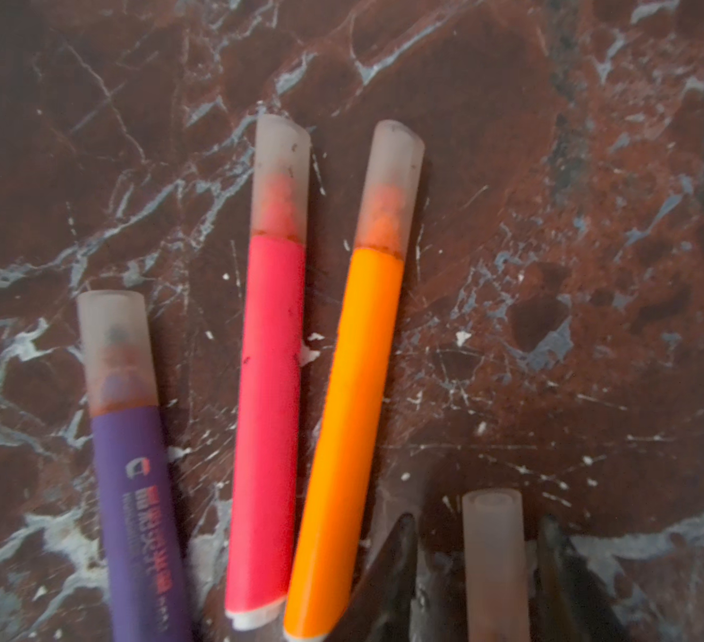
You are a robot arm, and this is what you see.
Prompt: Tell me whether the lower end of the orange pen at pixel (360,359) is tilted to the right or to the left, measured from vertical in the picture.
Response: Left

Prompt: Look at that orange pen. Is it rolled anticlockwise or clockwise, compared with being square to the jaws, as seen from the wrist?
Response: Clockwise

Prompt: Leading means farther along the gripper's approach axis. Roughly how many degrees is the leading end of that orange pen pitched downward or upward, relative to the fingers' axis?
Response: Up by 57 degrees

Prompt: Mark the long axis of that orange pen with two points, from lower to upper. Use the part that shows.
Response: (311,639) and (401,124)

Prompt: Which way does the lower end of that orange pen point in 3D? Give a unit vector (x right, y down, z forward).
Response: [-0.18, 0.98, -0.06]

